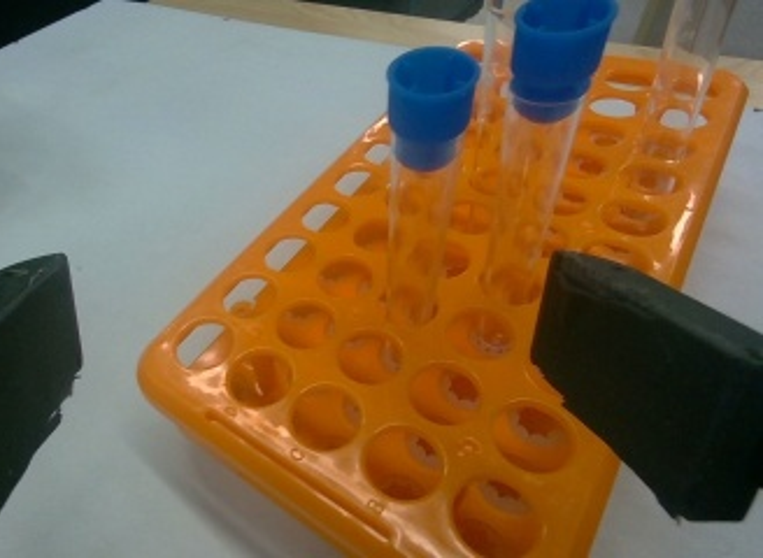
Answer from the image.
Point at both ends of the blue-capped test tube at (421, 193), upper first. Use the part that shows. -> (434, 47) and (408, 326)
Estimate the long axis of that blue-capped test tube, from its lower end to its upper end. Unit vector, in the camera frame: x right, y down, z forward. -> (0.00, -0.56, -0.83)
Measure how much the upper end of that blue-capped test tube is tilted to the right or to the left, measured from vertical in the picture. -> Right by 5 deg.
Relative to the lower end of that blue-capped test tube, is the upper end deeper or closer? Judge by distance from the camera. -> Closer.
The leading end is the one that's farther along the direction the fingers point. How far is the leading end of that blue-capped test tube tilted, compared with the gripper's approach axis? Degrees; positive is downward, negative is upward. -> 52
